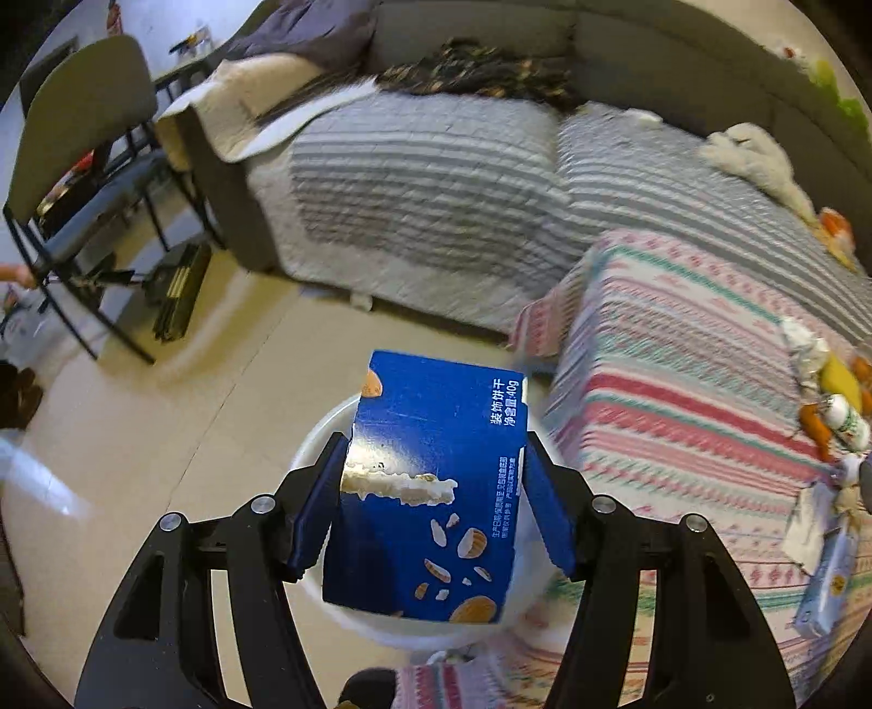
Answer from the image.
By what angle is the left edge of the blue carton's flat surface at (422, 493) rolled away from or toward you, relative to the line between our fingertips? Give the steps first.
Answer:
Normal (right, down, forward): (0.05, -0.45, -0.89)
Line between the fingertips: (1.00, 0.01, 0.01)
Result: toward me by 2 degrees
